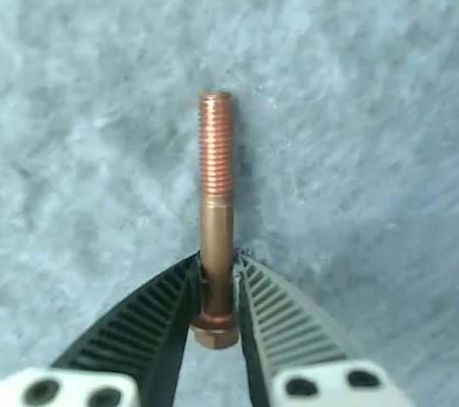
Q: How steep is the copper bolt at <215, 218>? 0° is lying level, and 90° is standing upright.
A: 11 deg
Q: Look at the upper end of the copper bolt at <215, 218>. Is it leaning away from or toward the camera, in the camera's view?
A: Toward the camera
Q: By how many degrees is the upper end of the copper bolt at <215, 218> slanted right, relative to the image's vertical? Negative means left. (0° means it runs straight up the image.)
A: -2
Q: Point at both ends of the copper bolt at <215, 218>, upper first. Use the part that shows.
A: <212, 91> and <219, 348>
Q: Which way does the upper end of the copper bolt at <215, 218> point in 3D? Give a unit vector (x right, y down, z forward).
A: x=-0.02, y=-0.96, z=-0.29
